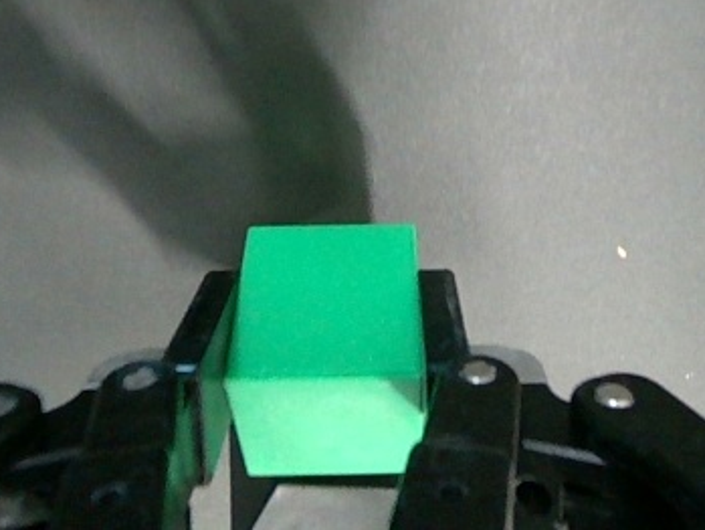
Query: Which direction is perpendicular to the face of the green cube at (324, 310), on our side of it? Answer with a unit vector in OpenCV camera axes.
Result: [-0.03, -0.63, -0.78]
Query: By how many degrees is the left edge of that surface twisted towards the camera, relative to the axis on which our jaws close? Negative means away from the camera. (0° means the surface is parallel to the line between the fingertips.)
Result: 1
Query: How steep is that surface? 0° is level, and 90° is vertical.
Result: 86 degrees
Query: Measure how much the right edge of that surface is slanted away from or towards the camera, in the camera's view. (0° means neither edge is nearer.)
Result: towards by 4 degrees
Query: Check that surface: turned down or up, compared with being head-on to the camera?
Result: up
